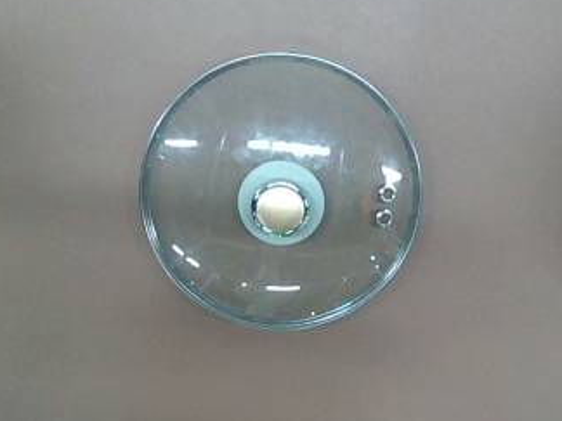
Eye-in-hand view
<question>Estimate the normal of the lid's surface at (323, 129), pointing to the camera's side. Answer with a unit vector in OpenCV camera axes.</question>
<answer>x=-0.02, y=0.19, z=-0.98</answer>
